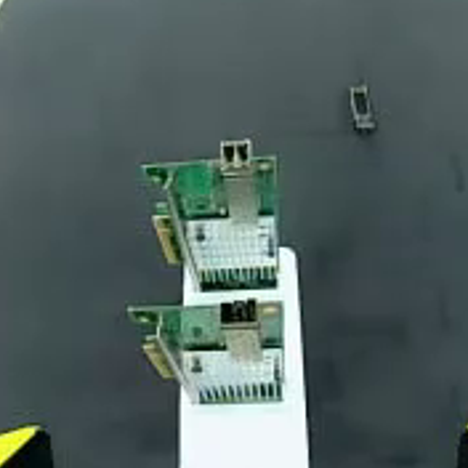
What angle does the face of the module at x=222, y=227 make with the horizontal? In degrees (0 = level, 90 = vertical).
90 deg
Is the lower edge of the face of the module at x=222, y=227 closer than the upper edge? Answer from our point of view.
No
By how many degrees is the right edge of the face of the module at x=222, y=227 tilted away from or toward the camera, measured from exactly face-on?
Toward by 5 deg
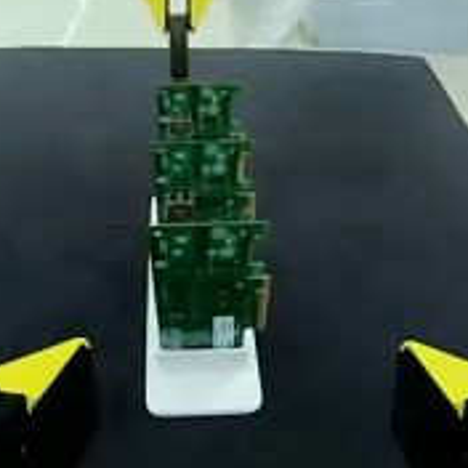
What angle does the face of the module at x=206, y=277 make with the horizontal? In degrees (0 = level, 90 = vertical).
88 deg
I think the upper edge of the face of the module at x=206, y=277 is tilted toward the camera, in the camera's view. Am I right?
Yes
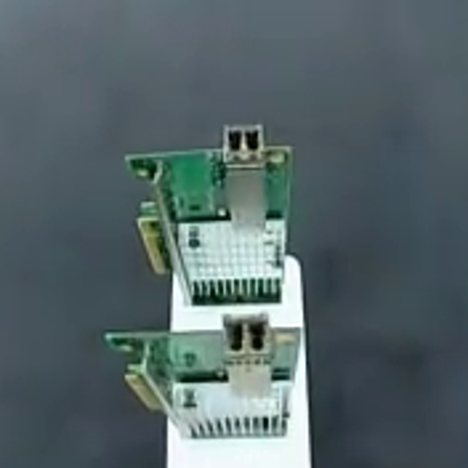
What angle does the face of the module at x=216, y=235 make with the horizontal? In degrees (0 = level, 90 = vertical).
88 deg
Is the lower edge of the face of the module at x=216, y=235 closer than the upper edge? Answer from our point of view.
No
